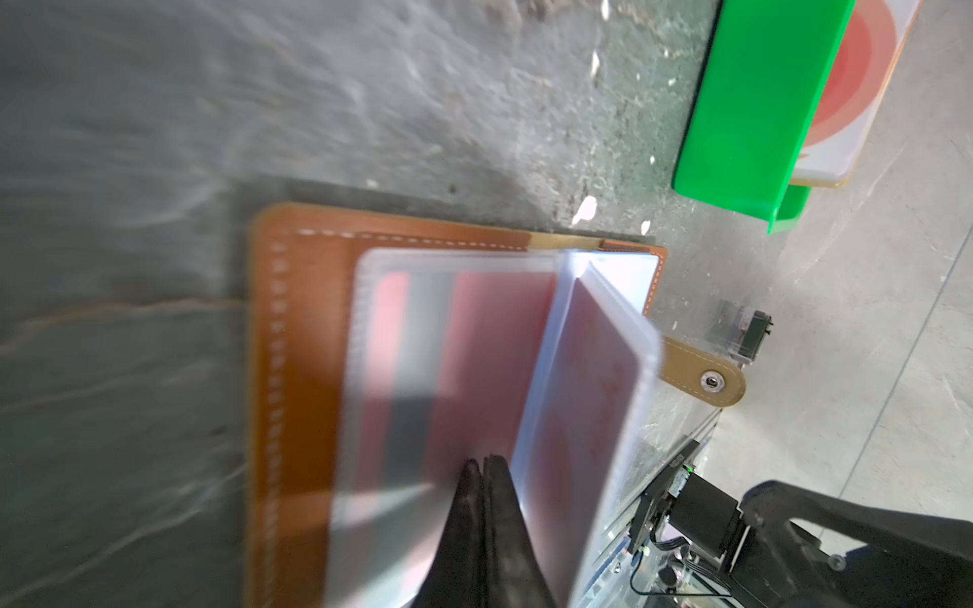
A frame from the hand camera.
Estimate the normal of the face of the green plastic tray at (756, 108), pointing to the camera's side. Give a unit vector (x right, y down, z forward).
x=-0.86, y=0.09, z=-0.50

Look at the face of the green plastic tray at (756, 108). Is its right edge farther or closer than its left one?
closer

